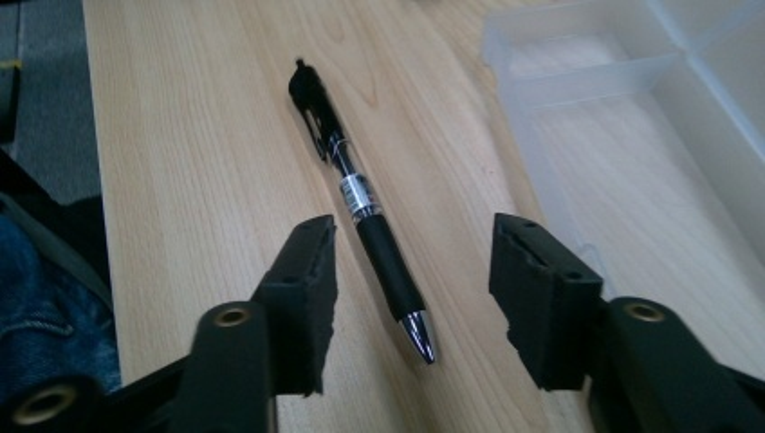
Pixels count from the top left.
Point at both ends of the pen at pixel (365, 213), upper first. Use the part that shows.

(297, 60) and (432, 363)

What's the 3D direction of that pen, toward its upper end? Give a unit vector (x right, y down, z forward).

[-0.38, -0.82, 0.44]

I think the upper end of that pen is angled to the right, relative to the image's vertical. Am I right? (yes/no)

No.

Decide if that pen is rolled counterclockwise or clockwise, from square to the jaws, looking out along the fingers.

CCW.

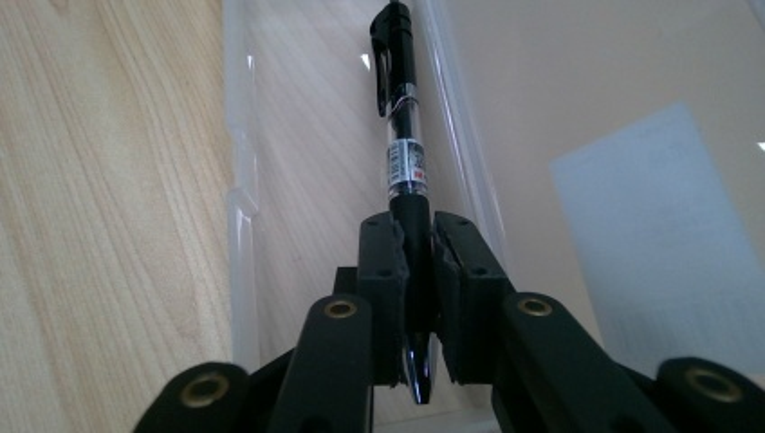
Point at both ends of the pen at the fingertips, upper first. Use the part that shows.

(390, 1) and (429, 402)

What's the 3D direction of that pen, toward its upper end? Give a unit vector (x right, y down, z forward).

[-0.06, -0.93, 0.37]

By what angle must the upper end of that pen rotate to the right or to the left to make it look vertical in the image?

Turn it 6° right.

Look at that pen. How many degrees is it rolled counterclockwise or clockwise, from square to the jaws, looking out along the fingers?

5° CCW.

